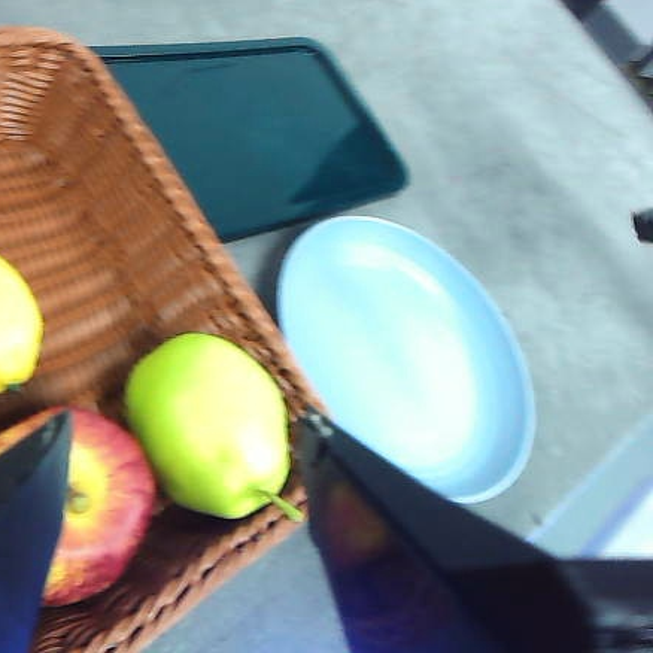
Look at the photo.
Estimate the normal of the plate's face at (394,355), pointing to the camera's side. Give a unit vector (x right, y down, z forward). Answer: x=0.58, y=-0.42, z=-0.70
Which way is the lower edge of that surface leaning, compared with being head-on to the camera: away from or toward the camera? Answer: Toward the camera.
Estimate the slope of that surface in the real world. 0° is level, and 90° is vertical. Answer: 0°.
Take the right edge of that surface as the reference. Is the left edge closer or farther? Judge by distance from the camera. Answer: Closer.
